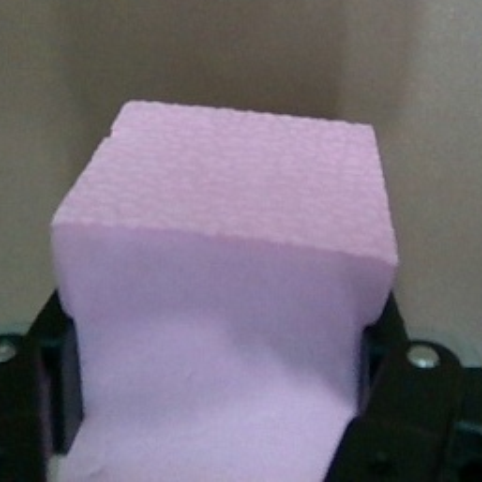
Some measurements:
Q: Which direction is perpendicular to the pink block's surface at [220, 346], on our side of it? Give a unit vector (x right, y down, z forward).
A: [-0.05, 0.56, -0.83]
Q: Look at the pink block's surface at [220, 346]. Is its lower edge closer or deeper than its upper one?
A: deeper
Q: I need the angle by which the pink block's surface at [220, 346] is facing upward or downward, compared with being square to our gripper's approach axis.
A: 13° down
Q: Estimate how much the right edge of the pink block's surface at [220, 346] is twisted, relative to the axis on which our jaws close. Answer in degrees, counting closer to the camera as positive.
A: 0
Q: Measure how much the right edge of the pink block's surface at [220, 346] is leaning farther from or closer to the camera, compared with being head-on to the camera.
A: 5° closer
